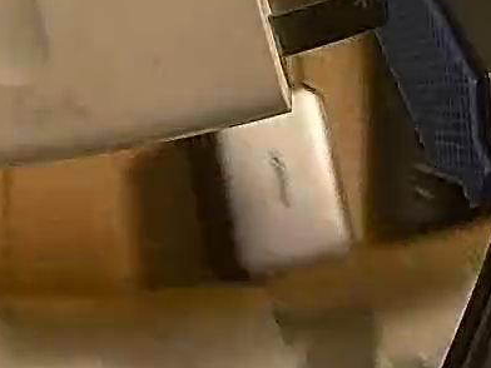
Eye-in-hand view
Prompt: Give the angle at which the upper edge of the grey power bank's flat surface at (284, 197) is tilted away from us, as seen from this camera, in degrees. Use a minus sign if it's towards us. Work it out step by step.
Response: Normal (right, down, forward): (0.19, -0.16, -0.97)
Result: 9

